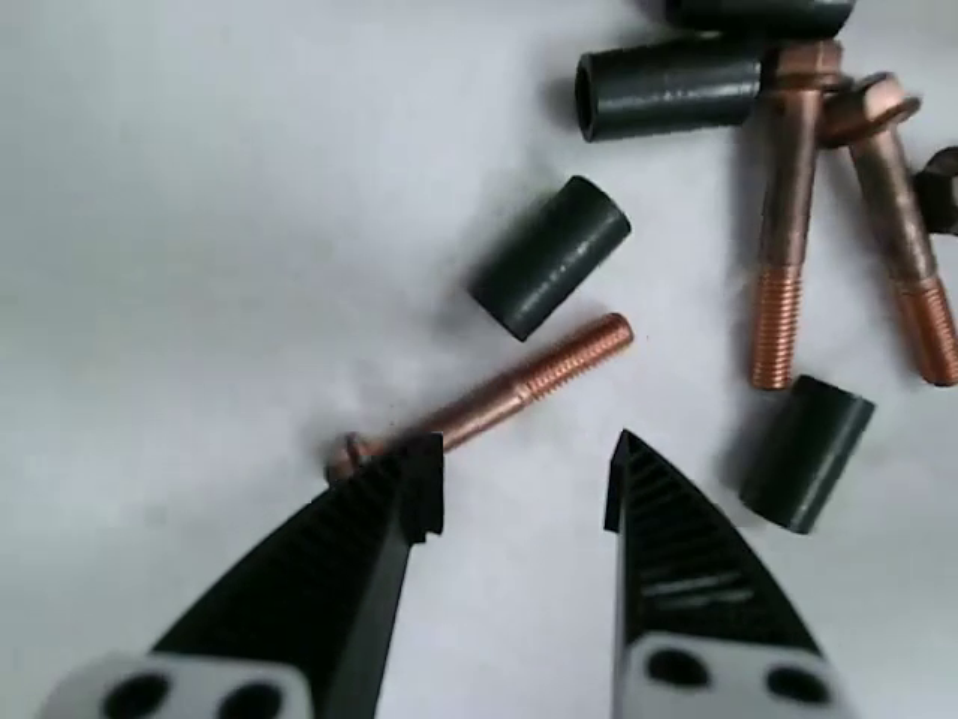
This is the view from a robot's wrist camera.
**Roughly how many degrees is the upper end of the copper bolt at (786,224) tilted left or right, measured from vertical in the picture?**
right by 6°

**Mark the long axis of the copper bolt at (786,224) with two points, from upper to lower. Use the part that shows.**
(804,42) and (769,389)

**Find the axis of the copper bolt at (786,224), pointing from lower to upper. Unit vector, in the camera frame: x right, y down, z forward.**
(-0.01, -0.97, -0.25)

